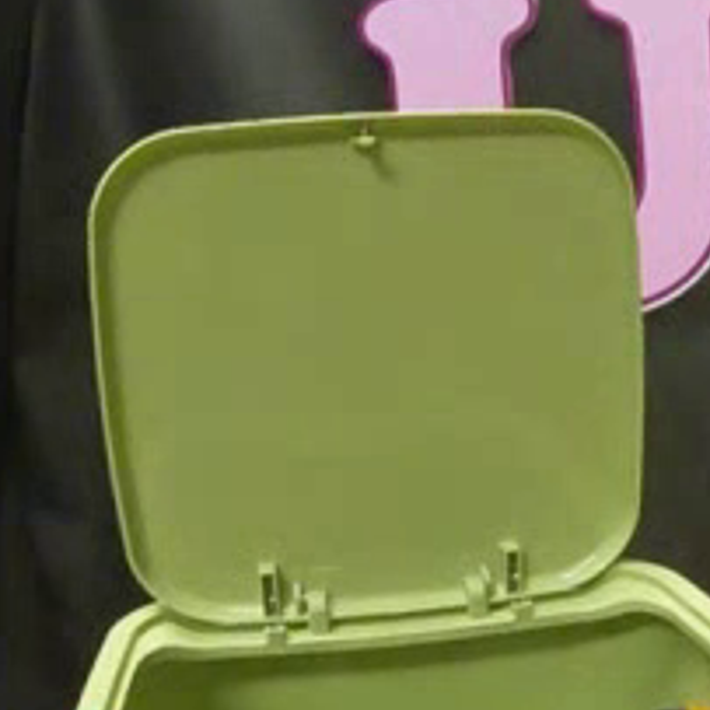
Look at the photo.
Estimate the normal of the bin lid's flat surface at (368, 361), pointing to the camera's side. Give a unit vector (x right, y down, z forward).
[0.12, 0.24, -0.96]
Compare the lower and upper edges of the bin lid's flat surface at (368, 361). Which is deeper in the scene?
the lower edge
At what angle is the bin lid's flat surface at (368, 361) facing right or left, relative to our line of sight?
right by 8 degrees
